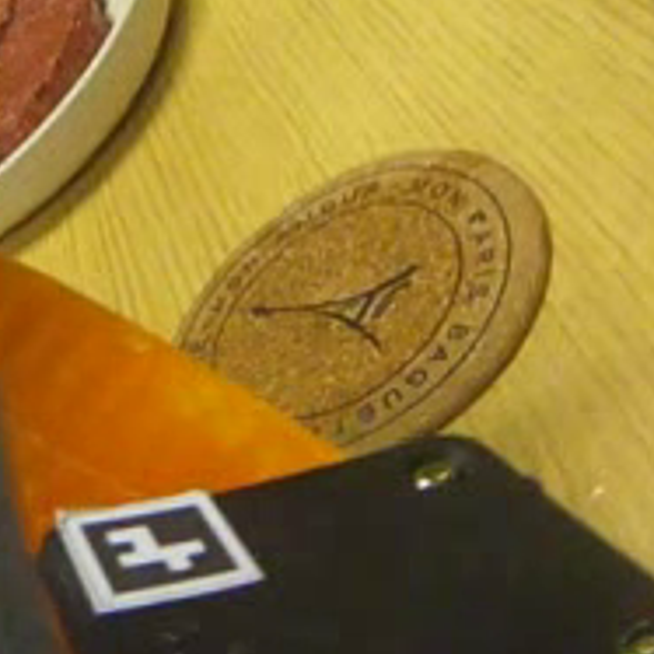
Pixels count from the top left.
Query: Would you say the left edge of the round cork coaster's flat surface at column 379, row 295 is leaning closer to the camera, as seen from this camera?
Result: No.
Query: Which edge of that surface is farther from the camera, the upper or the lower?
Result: The upper edge.
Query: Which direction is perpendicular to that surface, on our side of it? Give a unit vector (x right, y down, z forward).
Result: x=-0.54, y=-0.48, z=-0.69
